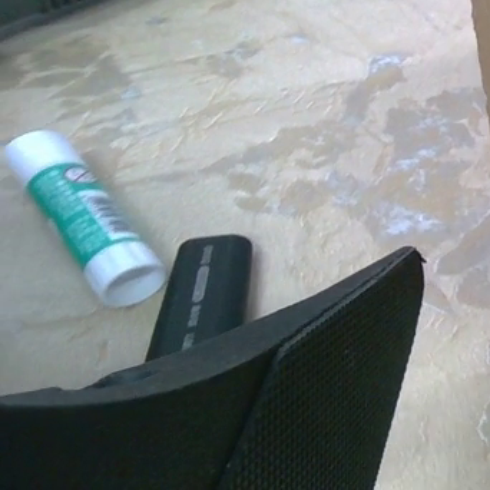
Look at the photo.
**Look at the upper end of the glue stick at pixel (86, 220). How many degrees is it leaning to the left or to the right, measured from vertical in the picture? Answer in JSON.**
{"direction": "left", "degrees": 35}

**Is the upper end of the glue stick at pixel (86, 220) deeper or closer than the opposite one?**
Deeper.

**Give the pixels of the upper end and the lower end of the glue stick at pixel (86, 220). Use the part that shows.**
(25, 134) and (142, 300)

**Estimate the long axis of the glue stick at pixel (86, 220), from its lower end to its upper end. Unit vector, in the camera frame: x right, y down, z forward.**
[-0.48, -0.66, 0.58]

